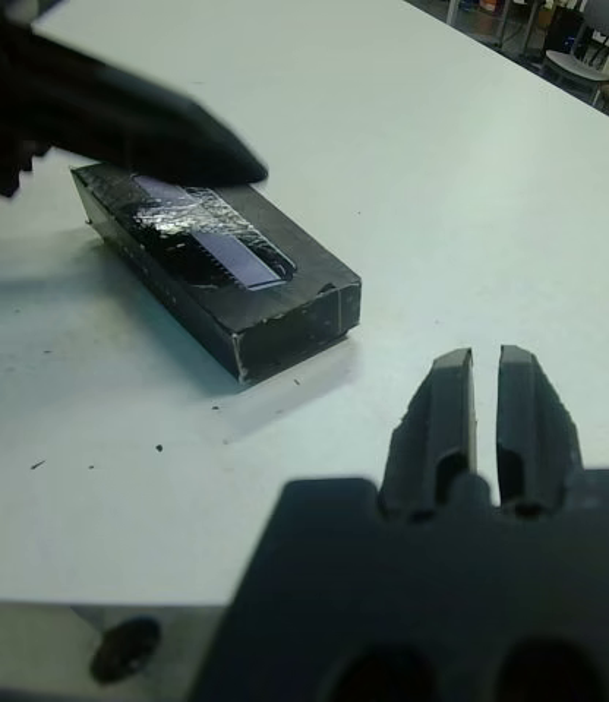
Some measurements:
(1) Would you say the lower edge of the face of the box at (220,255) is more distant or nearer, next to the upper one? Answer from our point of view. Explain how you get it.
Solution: Normal (right, down, forward): x=-0.02, y=-0.66, z=-0.75
Result: Nearer.
